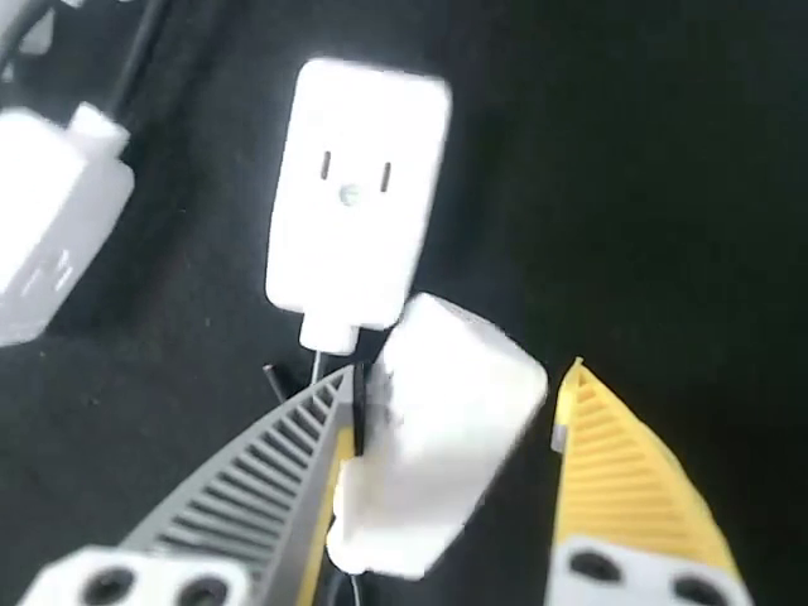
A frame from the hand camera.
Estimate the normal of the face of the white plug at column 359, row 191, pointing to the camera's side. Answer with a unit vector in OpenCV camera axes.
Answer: [-0.02, 0.16, -0.99]
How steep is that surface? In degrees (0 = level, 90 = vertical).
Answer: 4°
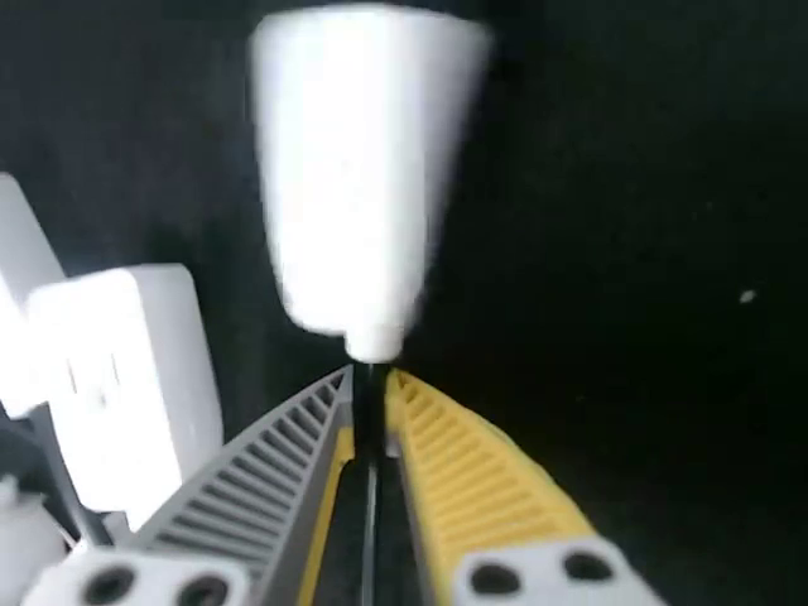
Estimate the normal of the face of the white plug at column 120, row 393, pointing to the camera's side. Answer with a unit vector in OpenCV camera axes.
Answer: [-0.27, 0.20, -0.94]
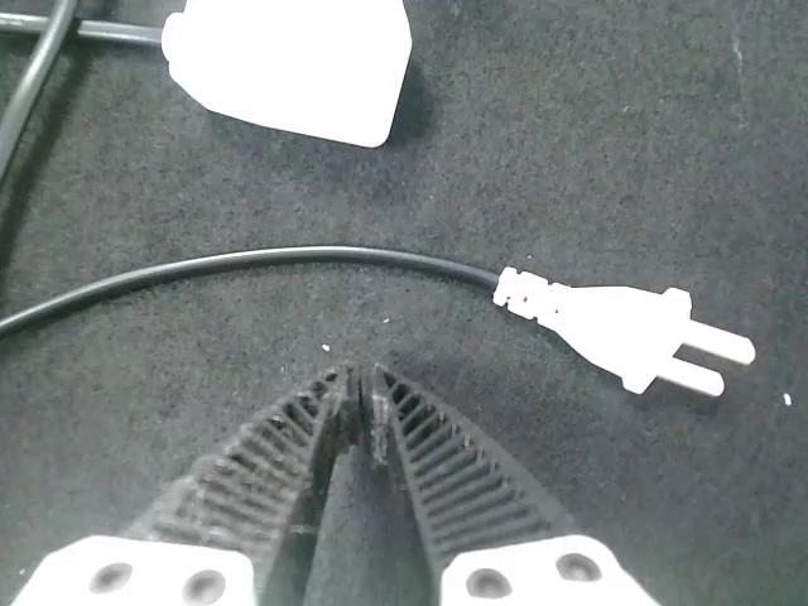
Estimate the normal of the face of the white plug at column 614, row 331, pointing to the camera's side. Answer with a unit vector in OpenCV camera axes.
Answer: [-0.08, 0.00, -1.00]
